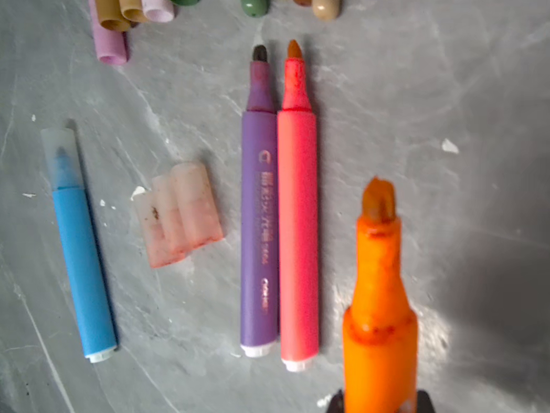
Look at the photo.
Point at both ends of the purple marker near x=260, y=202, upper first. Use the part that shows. x=259, y=44 and x=261, y=356
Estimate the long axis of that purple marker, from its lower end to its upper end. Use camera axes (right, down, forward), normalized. [0.00, -1.00, -0.09]
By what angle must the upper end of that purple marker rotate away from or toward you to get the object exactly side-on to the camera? Turn it 5 deg away from me.
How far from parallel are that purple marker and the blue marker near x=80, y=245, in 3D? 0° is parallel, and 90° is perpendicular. 16 deg.
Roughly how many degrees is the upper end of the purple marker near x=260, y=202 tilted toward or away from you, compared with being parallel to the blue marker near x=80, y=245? 11 deg toward.
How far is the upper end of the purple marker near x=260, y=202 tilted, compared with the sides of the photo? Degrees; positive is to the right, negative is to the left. 0
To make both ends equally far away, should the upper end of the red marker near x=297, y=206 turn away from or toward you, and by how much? Turn it 5 deg away from me.
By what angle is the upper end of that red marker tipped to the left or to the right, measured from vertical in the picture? 1 deg left.
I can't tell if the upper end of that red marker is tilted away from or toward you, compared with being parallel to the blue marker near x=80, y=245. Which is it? Toward.
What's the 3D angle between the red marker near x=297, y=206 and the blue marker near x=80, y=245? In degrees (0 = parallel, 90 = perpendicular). 15 deg.
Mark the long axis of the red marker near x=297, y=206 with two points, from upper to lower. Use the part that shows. x=296, y=40 and x=300, y=371
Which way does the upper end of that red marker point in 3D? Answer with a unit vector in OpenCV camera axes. [-0.02, -1.00, -0.08]
